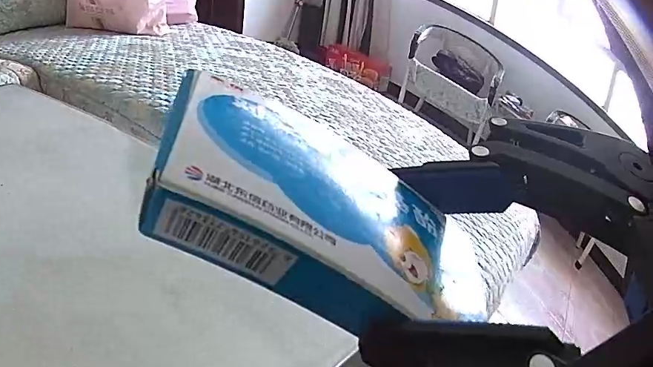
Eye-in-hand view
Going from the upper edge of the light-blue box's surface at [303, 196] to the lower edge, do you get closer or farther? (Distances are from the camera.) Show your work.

Normal (right, down, forward): x=0.54, y=-0.65, z=-0.54
Result: Closer.

